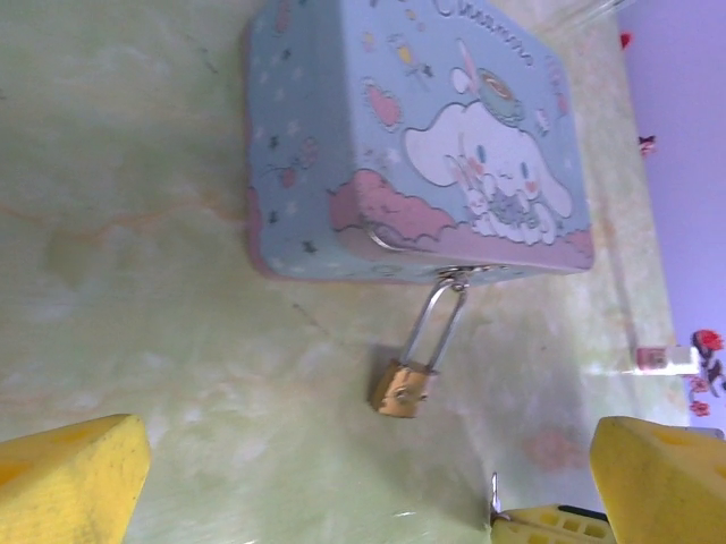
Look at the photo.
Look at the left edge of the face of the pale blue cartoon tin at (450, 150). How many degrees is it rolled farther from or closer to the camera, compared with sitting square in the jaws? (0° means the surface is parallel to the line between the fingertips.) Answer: Closer by 41 degrees
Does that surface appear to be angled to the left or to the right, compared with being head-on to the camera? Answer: Right
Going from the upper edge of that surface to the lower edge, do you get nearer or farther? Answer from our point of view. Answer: Nearer
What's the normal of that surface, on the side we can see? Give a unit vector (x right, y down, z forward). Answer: x=0.65, y=-0.16, z=-0.74
